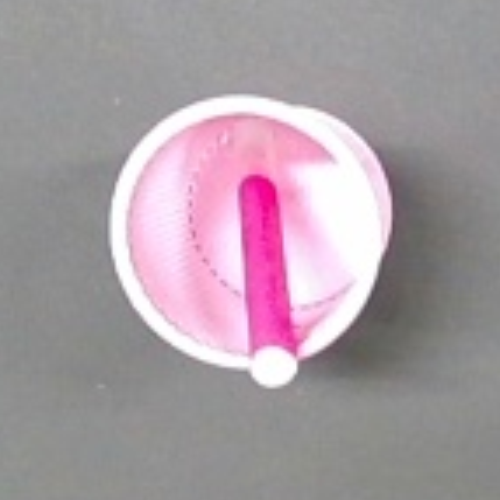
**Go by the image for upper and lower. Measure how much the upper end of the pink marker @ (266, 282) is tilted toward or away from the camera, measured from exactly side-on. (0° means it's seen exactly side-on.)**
49° away

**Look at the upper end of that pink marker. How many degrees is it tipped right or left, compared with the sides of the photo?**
6° left

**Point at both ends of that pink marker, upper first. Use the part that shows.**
(255, 175) and (277, 386)

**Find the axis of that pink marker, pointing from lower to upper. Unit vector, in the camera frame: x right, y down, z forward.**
x=-0.05, y=-0.64, z=0.77

